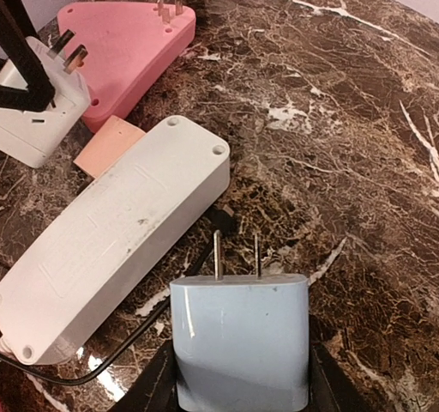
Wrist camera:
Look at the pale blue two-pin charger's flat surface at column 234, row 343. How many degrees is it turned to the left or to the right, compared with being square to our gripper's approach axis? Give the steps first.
Normal (right, down, forward): x=-0.08, y=-0.17, z=-0.98
Fingers: x=0.08, y=-0.43, z=0.90
Result: To the right by 1°
